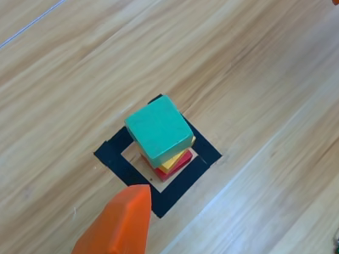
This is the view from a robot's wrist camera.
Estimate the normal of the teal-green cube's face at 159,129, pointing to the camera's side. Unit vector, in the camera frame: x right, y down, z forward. (0.03, -0.24, -0.97)
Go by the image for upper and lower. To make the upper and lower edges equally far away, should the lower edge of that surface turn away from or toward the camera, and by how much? turn it 13° away from the camera
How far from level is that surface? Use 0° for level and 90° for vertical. 2°
